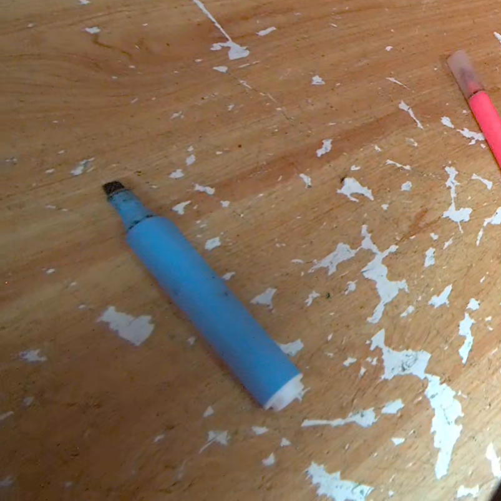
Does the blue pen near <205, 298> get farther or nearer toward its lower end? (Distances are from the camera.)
nearer

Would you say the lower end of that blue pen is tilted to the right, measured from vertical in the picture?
yes

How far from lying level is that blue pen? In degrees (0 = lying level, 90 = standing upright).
0°

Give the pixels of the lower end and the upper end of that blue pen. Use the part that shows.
<291, 403> and <110, 181>

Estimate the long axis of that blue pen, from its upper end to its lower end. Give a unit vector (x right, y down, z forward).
x=0.56, y=0.76, z=-0.32

